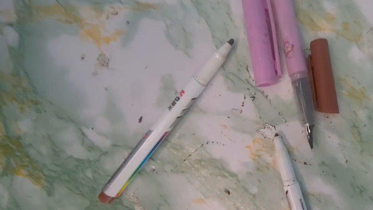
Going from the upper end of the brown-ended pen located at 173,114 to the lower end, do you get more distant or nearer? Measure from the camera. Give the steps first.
Ends: lower 103,202; upper 232,39
Axis, upper to lower (right, down, forward): (-0.59, 0.75, 0.29)
Result: more distant
